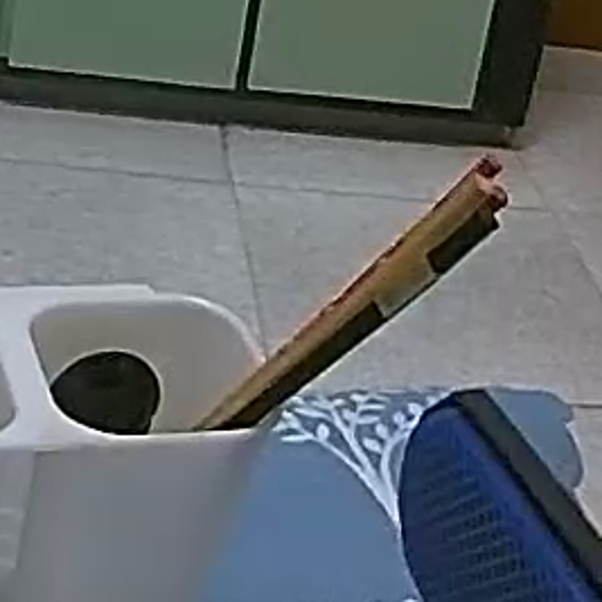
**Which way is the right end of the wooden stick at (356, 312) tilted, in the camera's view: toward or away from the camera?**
Toward

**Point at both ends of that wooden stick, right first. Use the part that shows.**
(506, 177) and (200, 440)

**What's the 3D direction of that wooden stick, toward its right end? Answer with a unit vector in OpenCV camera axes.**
[0.64, -0.56, -0.52]

